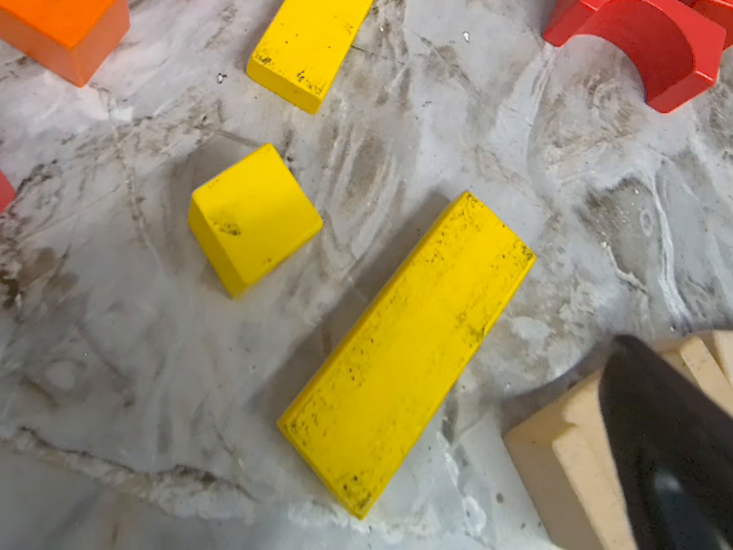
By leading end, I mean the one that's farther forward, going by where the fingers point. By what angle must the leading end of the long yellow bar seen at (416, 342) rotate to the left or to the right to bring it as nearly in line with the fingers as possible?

Turn it 45° to the left.

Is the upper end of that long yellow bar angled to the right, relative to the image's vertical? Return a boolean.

True

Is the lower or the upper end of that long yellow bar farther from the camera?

The upper end.

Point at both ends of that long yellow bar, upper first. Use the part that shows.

(501, 219) and (321, 479)

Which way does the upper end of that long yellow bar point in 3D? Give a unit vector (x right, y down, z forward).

x=0.64, y=-0.71, z=0.30

